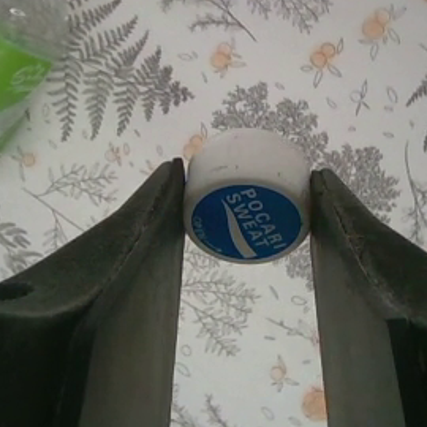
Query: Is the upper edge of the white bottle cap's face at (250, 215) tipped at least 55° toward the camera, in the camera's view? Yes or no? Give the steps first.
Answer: Normal (right, down, forward): x=-0.11, y=0.72, z=-0.69
Result: No
